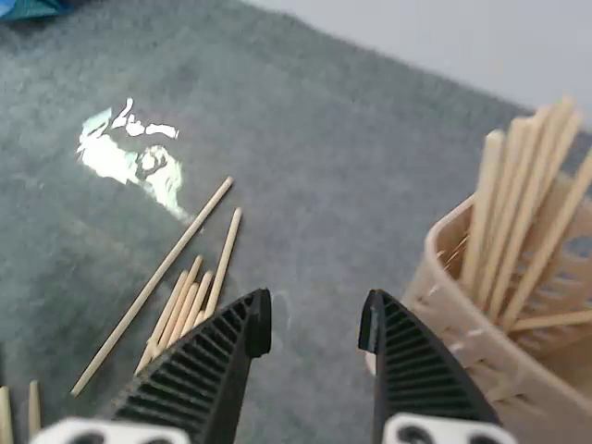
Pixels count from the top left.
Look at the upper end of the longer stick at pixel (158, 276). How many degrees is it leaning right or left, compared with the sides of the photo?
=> 36° right
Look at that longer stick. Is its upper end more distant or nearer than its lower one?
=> more distant
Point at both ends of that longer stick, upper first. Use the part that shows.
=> (230, 177) and (72, 394)
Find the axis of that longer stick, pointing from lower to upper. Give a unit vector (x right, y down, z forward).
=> (0.45, -0.77, 0.44)
